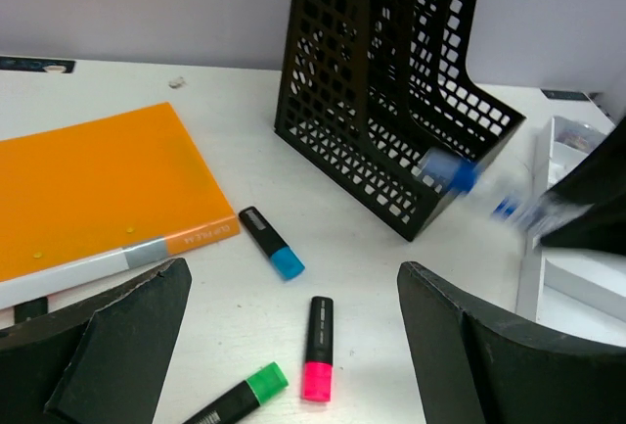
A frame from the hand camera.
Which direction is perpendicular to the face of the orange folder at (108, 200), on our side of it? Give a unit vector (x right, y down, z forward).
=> [0.16, -0.64, -0.75]
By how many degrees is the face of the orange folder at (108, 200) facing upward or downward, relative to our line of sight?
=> up by 43°
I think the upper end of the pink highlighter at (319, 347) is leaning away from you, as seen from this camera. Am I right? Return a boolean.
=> true
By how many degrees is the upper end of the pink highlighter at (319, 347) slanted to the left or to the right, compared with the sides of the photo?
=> right by 4°
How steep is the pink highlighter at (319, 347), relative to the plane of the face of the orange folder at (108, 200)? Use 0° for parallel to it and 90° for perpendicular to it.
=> 0°
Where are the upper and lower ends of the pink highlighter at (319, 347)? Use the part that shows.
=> (323, 296) and (315, 402)
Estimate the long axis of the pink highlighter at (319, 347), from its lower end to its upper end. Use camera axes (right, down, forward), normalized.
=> [0.08, -0.75, 0.65]
